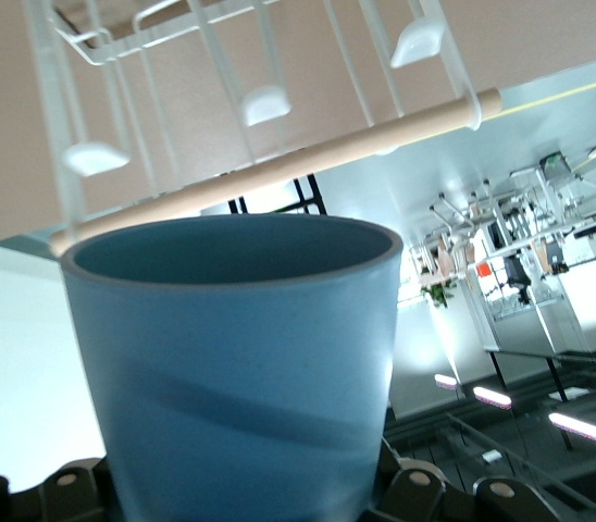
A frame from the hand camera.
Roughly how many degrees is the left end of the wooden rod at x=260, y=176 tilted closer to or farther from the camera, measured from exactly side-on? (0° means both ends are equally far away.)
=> farther by 2°
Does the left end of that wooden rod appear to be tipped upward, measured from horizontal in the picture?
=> no
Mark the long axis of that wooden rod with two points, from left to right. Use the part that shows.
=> x=49, y=243 and x=472, y=110
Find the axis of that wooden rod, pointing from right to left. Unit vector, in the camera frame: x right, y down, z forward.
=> (-0.96, 0.29, 0.00)
